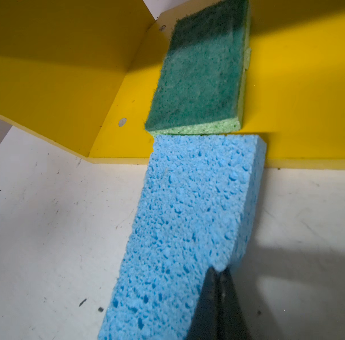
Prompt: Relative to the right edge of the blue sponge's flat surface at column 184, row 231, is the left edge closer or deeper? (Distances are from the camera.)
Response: Deeper

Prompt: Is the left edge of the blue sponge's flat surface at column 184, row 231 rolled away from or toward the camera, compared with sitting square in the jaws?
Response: Away from the camera

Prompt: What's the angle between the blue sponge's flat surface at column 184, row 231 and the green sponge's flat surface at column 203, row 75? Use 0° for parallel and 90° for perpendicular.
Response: 6°

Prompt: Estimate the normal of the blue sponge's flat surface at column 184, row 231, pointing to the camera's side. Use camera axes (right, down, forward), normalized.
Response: [-0.63, -0.30, -0.72]

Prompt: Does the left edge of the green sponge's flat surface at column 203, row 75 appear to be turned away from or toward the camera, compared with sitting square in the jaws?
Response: Away from the camera

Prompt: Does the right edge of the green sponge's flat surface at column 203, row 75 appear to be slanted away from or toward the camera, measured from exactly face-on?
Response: Toward the camera

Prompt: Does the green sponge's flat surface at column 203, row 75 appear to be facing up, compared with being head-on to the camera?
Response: Yes

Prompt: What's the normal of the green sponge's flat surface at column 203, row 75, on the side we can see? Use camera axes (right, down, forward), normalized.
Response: [-0.57, -0.39, -0.72]

